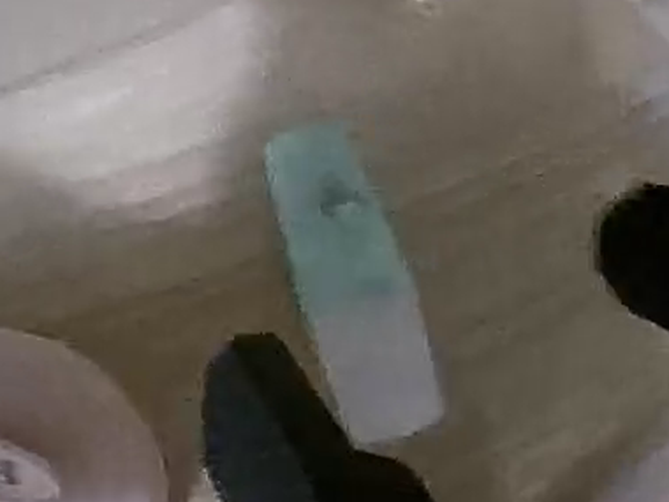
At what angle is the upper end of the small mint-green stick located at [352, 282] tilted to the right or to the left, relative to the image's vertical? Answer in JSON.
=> {"direction": "left", "degrees": 19}
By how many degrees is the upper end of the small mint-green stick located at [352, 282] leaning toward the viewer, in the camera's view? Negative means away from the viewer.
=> -17
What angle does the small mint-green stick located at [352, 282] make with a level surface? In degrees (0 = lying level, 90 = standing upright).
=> 2°
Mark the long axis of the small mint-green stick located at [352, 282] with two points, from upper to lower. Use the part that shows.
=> [295, 125] and [403, 439]
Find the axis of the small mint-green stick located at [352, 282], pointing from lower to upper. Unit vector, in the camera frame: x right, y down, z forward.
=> [-0.33, -0.89, 0.31]
